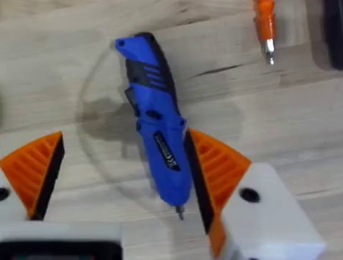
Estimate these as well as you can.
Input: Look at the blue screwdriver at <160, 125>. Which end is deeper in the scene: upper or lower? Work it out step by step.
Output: Ends: upper <140, 32>; lower <180, 220>
Axis, lower to upper (right, down, forward): [-0.19, -0.97, -0.17]
Result: lower
